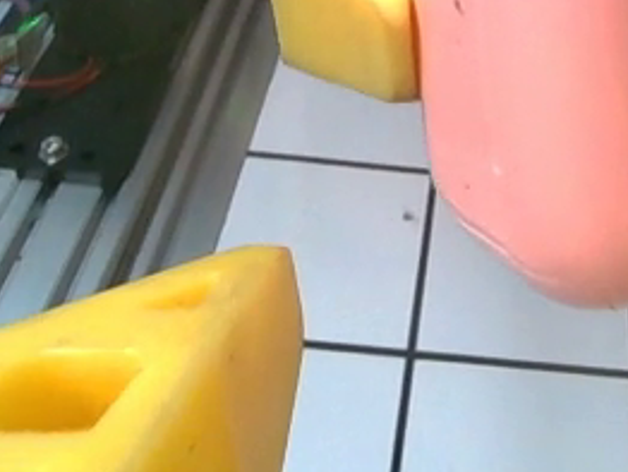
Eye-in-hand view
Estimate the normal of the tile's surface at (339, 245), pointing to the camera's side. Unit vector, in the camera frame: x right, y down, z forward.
[-0.05, -0.57, -0.82]

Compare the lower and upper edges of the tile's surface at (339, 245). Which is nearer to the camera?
lower

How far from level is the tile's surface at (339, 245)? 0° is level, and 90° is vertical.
0 deg

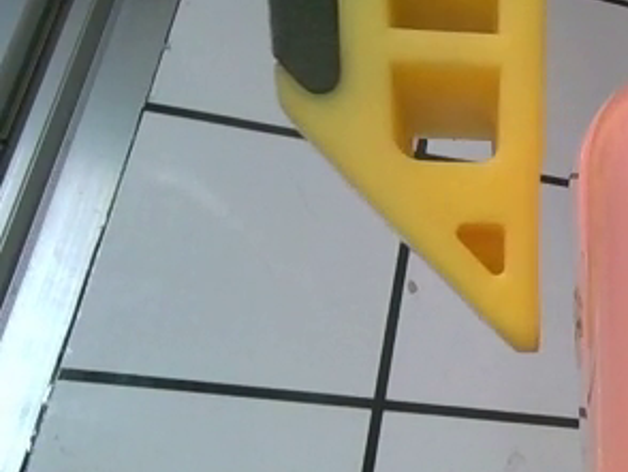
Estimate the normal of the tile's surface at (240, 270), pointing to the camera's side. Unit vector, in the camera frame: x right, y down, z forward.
[-0.03, -0.36, -0.93]

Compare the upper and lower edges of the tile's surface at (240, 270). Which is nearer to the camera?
lower

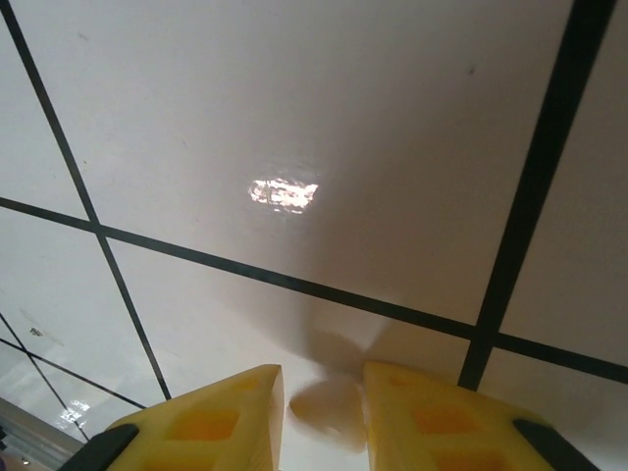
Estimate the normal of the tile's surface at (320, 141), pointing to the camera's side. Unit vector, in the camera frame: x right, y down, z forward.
[-0.40, 0.53, -0.75]

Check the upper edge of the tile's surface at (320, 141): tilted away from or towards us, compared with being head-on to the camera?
towards

